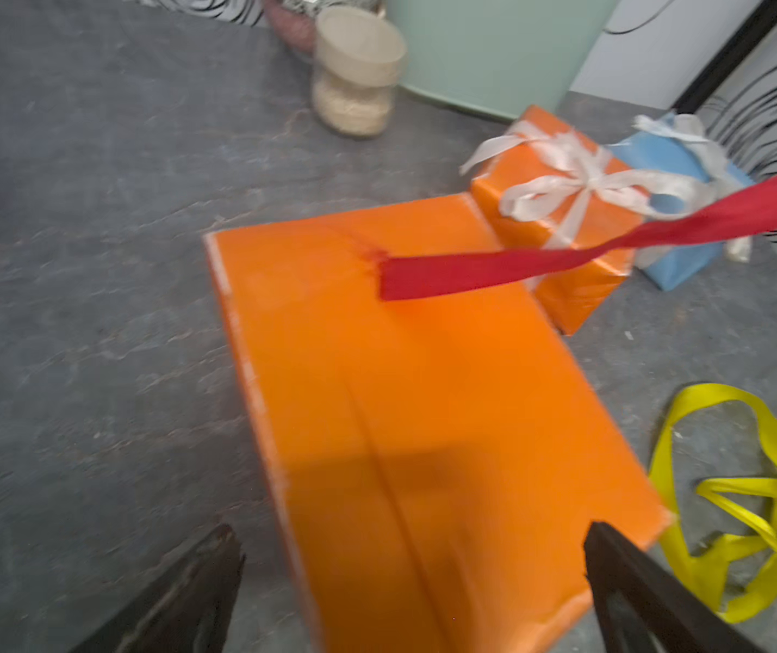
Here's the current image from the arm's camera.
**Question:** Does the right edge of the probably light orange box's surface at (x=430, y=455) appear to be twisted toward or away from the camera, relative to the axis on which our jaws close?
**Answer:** Away.

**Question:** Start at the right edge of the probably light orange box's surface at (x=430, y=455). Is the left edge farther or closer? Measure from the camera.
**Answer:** Closer.

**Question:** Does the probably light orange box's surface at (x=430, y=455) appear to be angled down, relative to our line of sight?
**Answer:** No.

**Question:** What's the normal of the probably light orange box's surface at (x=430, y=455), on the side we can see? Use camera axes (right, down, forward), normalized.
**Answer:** [0.21, -0.46, -0.86]

